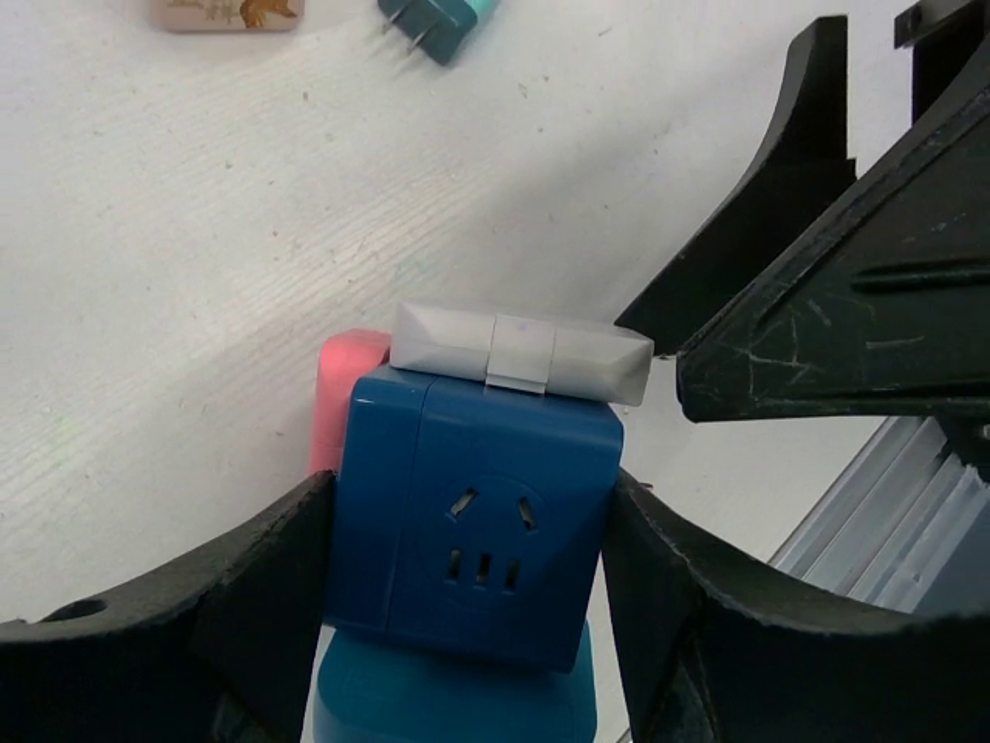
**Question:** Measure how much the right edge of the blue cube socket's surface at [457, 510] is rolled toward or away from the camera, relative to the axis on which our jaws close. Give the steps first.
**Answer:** Normal (right, down, forward): [-0.04, 0.12, -0.99]
Line between the fingertips: [1.00, 0.00, 0.00]
Result: 2° toward

